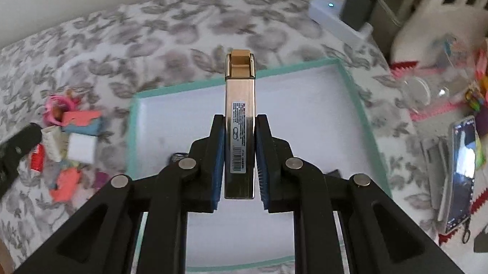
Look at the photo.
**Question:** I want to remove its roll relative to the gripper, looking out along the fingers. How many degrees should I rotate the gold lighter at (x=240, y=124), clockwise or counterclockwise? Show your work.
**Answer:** Ends: upper (x=239, y=49); lower (x=240, y=199)
Axis, lower to upper (right, down, forward): x=0.00, y=-0.99, z=-0.11
Fingers: x=-0.03, y=-0.56, z=0.83
Result: 0°

